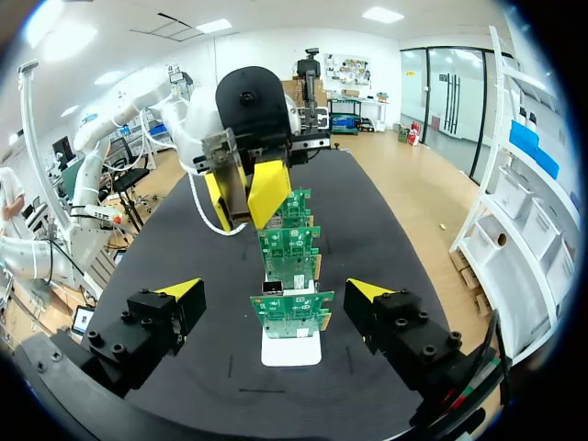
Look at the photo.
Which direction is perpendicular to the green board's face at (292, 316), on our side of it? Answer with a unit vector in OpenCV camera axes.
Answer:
(0.06, 0.62, -0.78)
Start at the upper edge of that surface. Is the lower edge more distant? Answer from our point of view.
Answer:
yes
